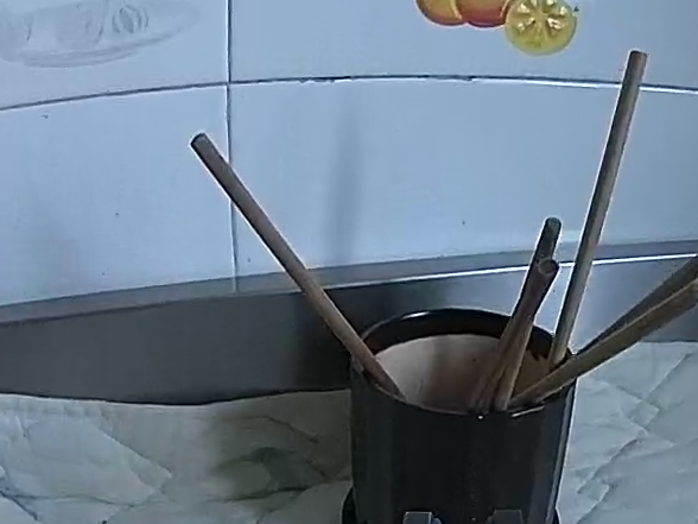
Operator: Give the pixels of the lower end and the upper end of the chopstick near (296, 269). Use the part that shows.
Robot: (399, 401) and (195, 135)
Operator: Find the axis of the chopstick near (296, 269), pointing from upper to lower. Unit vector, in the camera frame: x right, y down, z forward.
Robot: [0.56, 0.76, 0.35]
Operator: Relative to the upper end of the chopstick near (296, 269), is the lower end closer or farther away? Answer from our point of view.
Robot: Farther away.
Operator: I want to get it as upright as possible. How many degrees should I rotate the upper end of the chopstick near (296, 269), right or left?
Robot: Turn it 34° right.
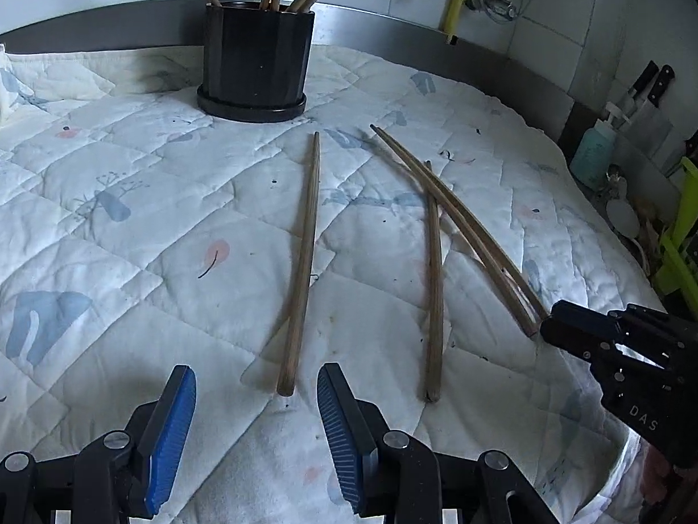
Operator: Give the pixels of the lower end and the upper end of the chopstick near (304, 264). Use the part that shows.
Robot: (285, 396) and (318, 132)
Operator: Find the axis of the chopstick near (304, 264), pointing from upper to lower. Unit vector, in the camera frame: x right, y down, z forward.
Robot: [0.00, 0.71, -0.71]
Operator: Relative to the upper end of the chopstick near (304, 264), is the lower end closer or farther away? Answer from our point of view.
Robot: Closer.
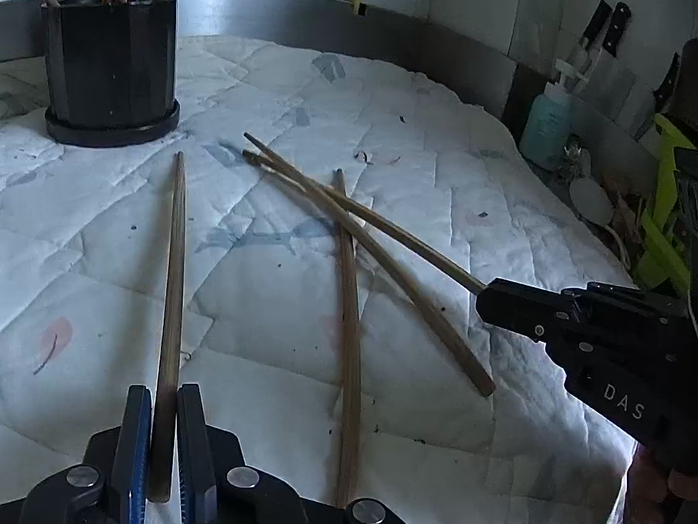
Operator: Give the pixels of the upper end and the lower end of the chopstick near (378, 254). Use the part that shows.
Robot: (245, 132) and (492, 392)
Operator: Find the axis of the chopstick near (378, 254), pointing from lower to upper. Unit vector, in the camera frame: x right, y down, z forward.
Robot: [-0.60, -0.64, 0.47]
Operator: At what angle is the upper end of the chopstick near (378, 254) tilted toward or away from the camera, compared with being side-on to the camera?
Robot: 32° away from the camera.
